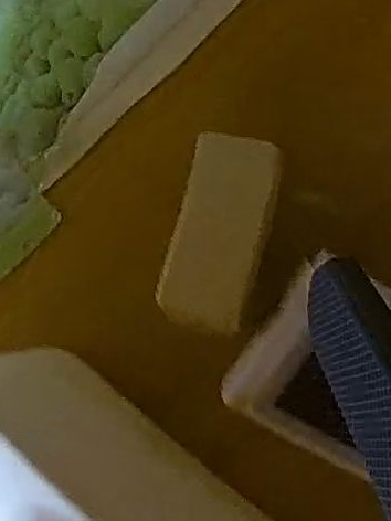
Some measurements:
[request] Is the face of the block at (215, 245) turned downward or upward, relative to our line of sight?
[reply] Up.
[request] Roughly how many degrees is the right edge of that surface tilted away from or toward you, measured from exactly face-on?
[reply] 4 degrees toward.
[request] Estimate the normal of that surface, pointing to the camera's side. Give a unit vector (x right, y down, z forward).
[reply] (-0.09, -0.23, -0.97)
